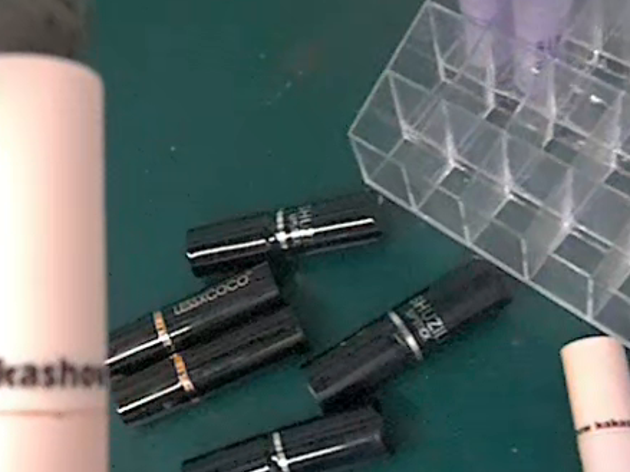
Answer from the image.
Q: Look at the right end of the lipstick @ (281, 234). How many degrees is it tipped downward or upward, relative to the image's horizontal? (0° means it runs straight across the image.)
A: 12 degrees up.
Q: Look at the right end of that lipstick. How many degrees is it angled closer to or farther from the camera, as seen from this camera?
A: 4 degrees closer.
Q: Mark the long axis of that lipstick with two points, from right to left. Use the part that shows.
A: (383, 211) and (186, 254)
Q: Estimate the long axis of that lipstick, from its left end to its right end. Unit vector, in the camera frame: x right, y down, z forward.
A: [0.98, -0.19, -0.03]
